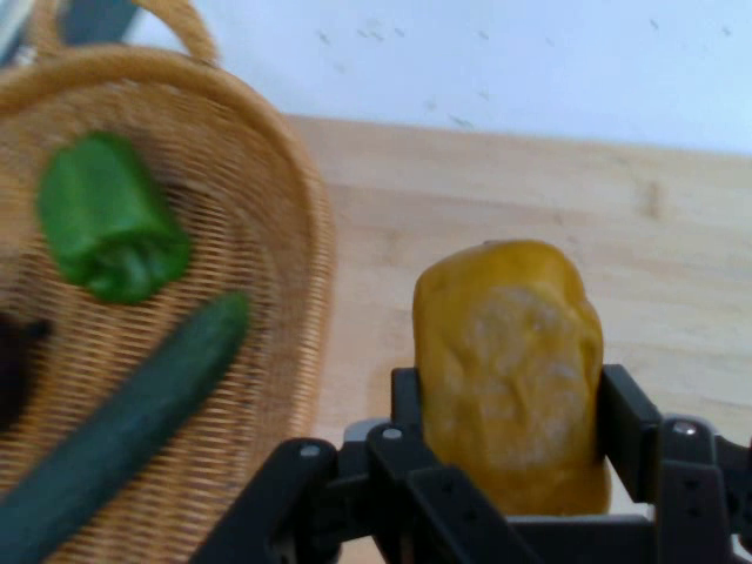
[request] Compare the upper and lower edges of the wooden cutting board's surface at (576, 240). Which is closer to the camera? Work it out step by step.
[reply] Normal (right, down, forward): [-0.15, -0.33, -0.93]
Result: lower
